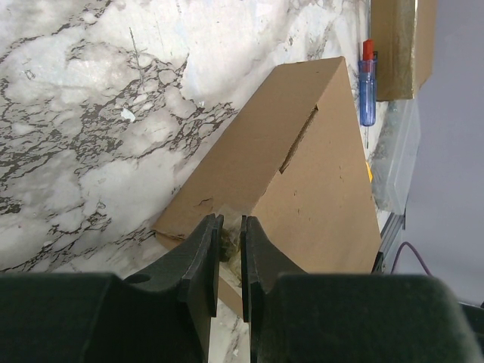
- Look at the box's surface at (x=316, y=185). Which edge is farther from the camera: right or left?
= the right edge
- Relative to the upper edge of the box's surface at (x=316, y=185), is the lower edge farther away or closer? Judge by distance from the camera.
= farther away
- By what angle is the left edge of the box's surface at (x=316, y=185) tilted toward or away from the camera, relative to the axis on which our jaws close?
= 52° toward the camera
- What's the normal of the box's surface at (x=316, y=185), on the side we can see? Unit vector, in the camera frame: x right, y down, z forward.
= [0.78, 0.10, -0.62]
